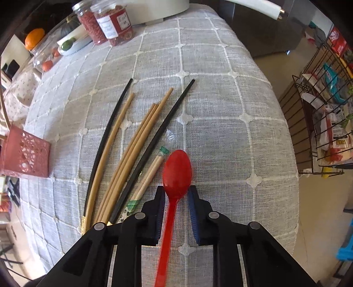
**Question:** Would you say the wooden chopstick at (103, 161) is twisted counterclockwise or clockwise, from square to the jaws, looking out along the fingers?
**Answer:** Clockwise

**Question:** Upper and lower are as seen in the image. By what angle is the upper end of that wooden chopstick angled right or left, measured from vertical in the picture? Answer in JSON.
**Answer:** {"direction": "right", "degrees": 19}

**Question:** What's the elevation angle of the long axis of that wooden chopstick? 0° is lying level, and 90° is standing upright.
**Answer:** 2°

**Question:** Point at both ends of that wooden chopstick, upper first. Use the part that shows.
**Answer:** (133, 93) and (85, 233)

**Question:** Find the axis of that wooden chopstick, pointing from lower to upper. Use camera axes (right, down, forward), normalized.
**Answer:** (0.31, -0.91, 0.26)

